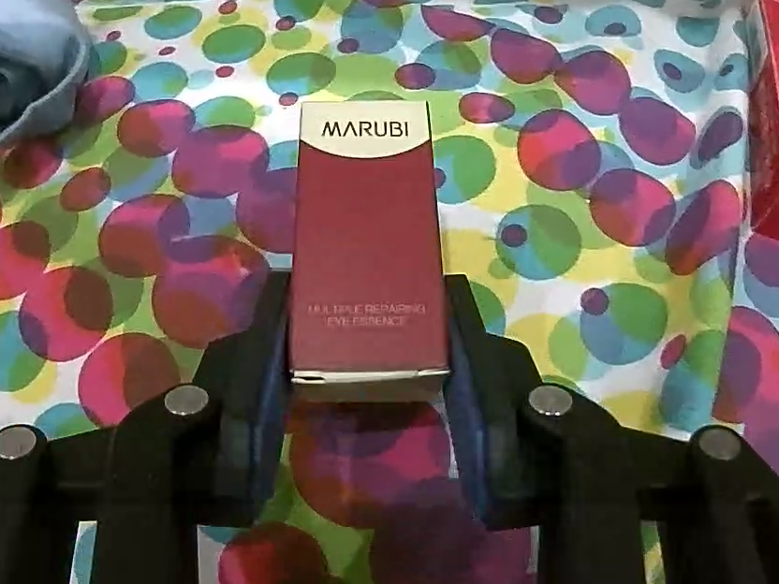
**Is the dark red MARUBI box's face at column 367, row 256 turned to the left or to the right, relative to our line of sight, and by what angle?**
Right by 2 deg.

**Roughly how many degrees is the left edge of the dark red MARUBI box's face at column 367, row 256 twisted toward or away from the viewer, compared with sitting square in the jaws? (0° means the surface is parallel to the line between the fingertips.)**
Toward by 1 deg.

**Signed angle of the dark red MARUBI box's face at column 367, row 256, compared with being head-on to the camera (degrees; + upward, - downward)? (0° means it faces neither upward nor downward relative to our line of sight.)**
25

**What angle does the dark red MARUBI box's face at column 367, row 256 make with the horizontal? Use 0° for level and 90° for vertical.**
6 deg.

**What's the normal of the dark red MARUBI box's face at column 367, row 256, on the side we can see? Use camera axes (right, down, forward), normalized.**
x=0.06, y=-0.37, z=-0.93

